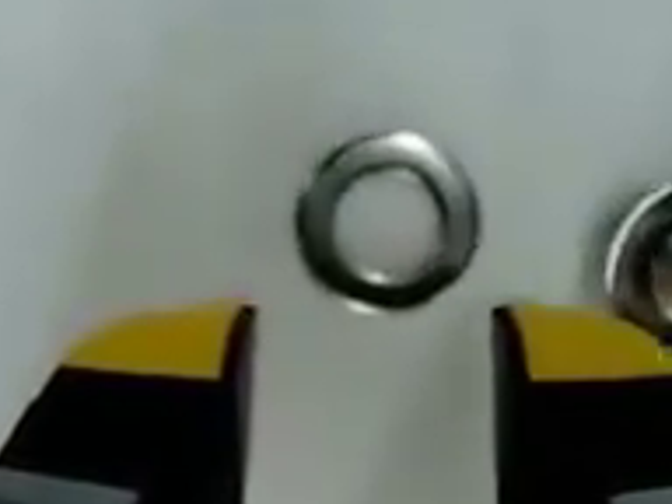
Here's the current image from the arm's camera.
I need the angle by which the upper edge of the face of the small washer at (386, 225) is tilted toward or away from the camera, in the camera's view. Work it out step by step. Normal (right, down, forward): (-0.01, 0.12, -0.99)
Result: 5° toward the camera
